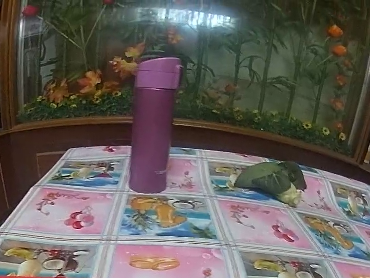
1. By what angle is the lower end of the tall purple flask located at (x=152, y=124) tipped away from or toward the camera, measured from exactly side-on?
Away from the camera by 11 degrees
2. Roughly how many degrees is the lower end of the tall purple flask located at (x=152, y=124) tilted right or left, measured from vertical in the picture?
Left by 6 degrees
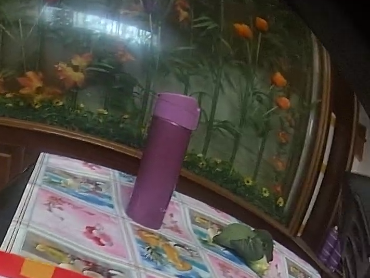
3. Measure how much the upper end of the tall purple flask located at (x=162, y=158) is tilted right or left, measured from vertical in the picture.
Right by 14 degrees
